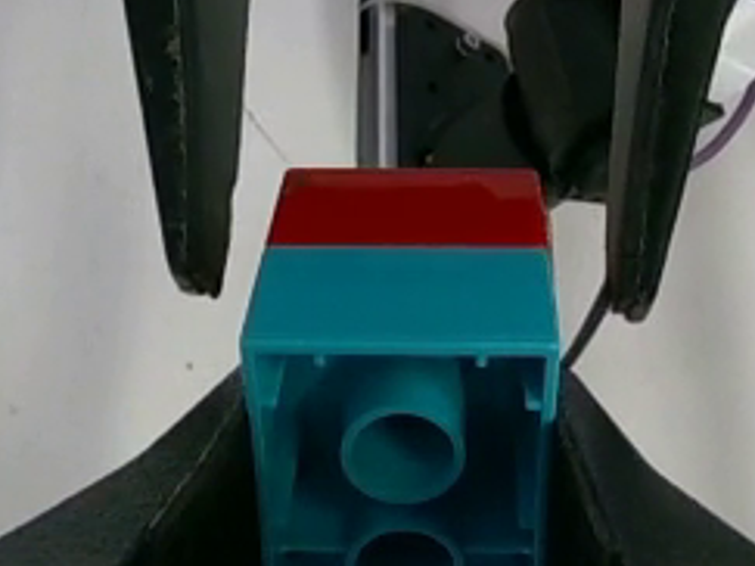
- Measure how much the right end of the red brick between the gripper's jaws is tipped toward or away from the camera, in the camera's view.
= 0°.
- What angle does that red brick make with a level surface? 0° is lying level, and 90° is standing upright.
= 39°.
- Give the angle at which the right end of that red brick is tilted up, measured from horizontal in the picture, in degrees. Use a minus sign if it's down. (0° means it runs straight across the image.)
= 0
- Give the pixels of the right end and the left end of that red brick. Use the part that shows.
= column 548, row 208 and column 268, row 207
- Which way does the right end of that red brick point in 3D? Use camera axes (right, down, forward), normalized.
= x=1.00, y=0.00, z=-0.03
